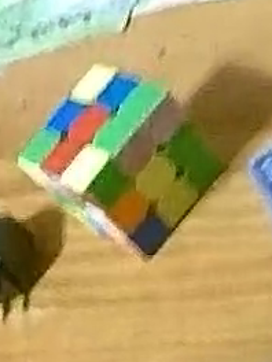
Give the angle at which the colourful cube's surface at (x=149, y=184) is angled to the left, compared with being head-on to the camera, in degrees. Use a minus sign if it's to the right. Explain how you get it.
Normal (right, down, forward): (0.57, 0.31, -0.76)
Result: -38

